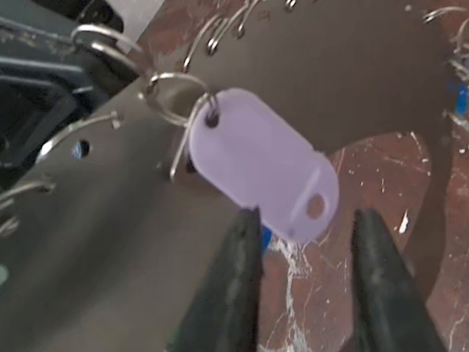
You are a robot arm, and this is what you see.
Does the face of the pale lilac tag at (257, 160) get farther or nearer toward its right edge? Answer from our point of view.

Farther

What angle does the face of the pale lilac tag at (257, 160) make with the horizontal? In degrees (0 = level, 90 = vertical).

64°

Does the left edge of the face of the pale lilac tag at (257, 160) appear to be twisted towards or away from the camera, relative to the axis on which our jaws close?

Towards the camera

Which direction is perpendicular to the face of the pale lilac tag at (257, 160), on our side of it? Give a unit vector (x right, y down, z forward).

(0.16, 0.14, -0.98)

